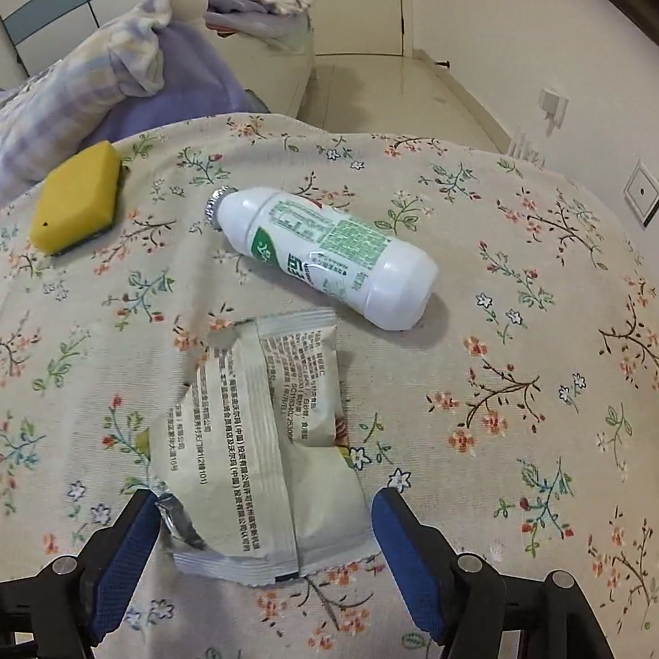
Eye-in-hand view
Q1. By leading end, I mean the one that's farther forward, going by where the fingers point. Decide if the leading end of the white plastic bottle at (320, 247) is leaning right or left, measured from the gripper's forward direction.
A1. Left

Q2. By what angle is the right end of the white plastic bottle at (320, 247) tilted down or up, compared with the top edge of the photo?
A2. Down by 26°

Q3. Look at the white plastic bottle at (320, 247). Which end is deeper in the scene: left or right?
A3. Left

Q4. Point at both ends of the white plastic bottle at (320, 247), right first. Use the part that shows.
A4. (427, 307) and (208, 200)

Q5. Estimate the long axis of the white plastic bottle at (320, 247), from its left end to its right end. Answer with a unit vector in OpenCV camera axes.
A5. [0.83, 0.50, -0.24]

